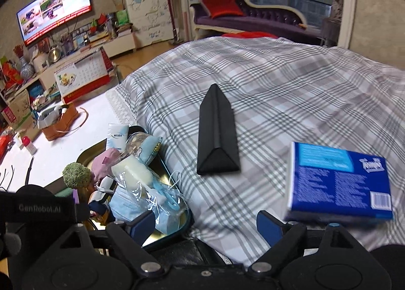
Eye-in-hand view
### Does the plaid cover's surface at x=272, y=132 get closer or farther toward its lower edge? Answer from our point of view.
Closer.

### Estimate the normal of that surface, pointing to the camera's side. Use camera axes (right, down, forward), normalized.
[-0.16, -0.65, -0.74]

